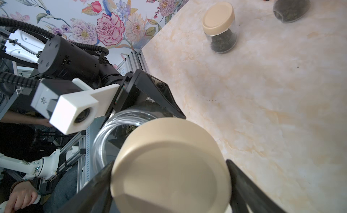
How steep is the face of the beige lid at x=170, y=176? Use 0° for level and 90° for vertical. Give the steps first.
Normal (right, down, forward): x=0.02, y=0.25, z=-0.97
Up: x=-0.51, y=-0.27, z=-0.82
Result: 45°.
